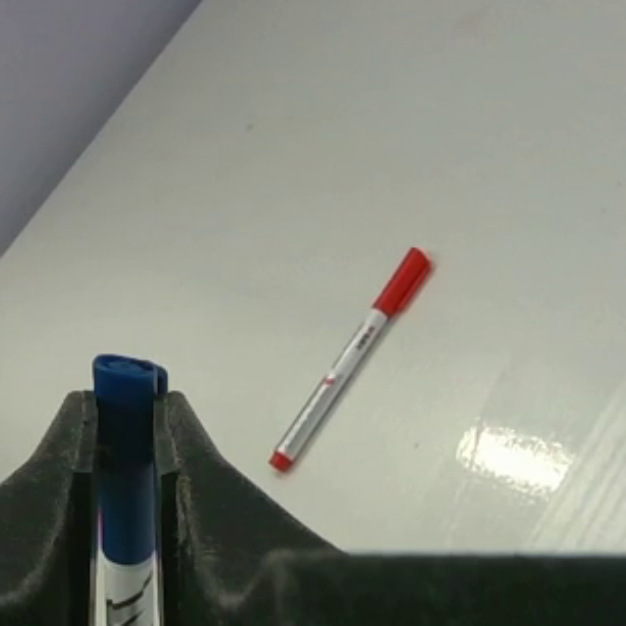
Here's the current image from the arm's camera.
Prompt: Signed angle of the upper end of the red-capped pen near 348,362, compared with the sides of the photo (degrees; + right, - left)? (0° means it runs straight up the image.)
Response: 35

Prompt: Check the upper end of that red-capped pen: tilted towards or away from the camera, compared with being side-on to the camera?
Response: Away from the camera.

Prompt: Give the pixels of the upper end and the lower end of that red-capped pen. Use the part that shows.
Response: 425,253 and 274,468

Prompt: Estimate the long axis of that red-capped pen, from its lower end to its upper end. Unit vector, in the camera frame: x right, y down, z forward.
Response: x=0.56, y=-0.79, z=0.27

